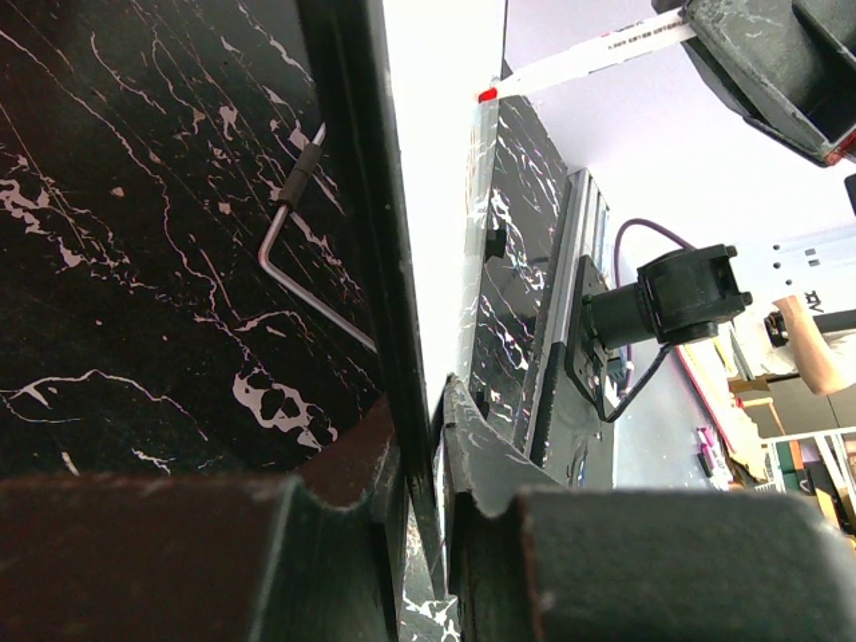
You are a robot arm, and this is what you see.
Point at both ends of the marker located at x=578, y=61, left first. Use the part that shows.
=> x=477, y=96 and x=693, y=21
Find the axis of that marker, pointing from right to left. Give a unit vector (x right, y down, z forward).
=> (-0.94, 0.33, 0.02)
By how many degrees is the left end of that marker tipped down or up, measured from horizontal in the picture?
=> 19° down
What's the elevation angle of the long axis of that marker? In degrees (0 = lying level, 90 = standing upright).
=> 55°
